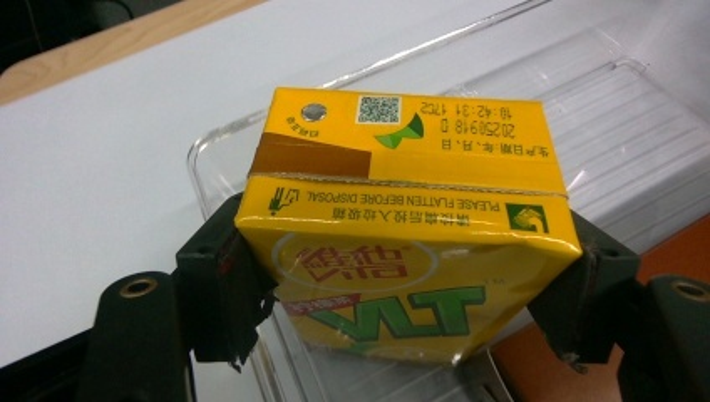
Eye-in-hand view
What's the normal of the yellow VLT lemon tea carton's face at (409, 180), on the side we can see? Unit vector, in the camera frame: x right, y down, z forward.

x=-0.01, y=-0.52, z=-0.85

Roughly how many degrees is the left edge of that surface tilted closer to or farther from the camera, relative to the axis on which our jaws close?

1° farther

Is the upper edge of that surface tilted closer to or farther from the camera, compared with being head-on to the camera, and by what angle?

35° farther

